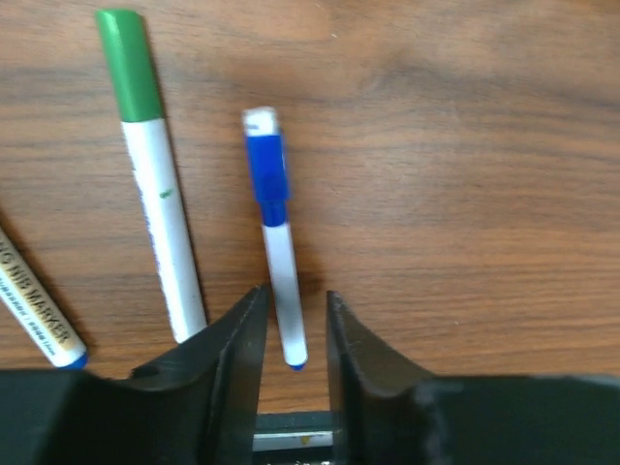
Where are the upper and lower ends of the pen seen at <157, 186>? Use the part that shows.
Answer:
<119, 9> and <191, 339>
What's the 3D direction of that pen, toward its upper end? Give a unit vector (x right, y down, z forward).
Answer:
(-0.05, -0.92, -0.40)
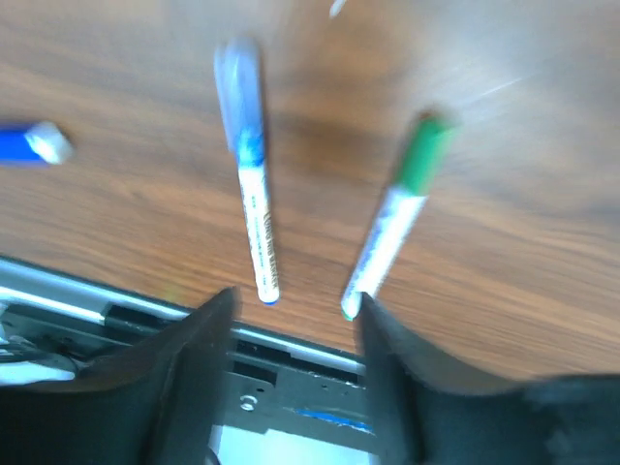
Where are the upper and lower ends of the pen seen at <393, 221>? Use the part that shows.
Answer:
<440, 116> and <348, 319>
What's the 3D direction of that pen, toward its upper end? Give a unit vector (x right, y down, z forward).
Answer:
(0.20, -0.74, -0.65)
